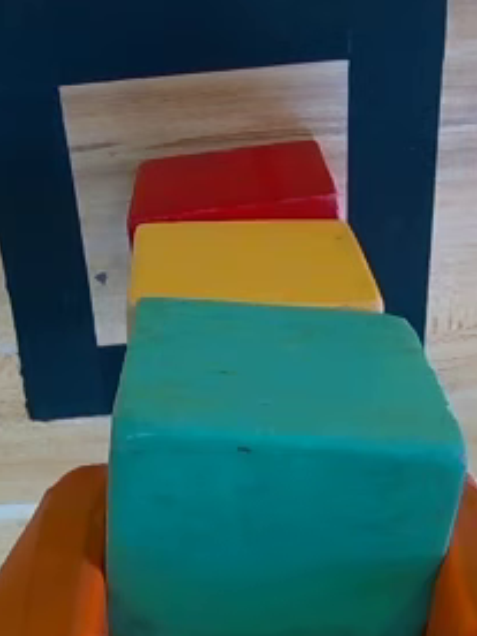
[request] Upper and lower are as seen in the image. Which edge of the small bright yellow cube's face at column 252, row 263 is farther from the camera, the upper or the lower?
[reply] upper
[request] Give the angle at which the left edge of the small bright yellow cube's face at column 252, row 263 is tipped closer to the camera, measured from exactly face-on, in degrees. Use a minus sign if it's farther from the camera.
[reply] 4
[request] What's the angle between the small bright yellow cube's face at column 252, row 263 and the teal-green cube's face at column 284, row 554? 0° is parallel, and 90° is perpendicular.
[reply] 87°
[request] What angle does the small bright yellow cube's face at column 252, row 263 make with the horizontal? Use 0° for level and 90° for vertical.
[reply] 88°
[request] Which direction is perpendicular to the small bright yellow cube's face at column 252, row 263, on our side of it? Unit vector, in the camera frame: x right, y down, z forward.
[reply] [0.02, -0.90, -0.43]
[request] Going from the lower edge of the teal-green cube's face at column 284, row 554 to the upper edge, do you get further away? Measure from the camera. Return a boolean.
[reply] false
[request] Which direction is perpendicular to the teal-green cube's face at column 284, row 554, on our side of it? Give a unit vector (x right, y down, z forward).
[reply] [0.01, 0.38, -0.92]
